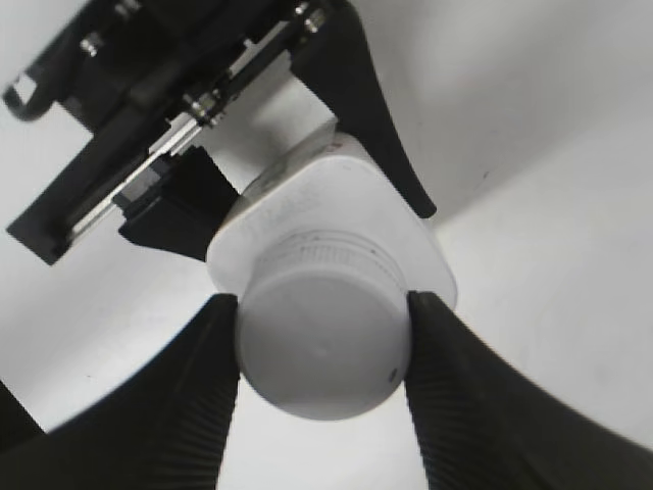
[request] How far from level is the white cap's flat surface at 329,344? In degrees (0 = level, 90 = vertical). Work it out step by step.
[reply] Normal (right, down, forward): [-0.08, 0.30, -0.95]
Up: [-0.15, 0.27, -0.95]
Result: 4 degrees
